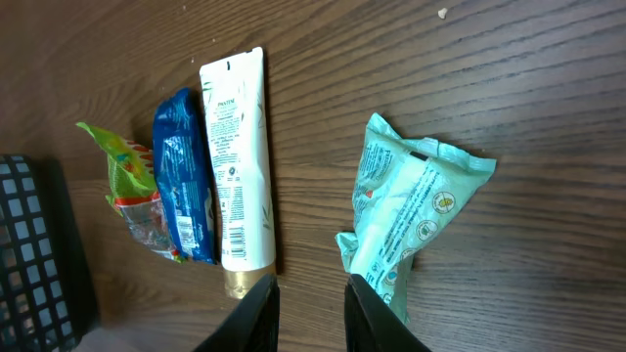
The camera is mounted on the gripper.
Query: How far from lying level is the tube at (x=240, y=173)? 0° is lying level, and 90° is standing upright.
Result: 9°
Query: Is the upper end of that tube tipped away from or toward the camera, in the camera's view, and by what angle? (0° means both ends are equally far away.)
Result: 5° away
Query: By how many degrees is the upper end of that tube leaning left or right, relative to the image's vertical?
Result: 5° left
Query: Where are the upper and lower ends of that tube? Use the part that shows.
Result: (x=229, y=47) and (x=252, y=296)
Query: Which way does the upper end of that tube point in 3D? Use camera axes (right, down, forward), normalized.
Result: (-0.10, -0.99, 0.05)
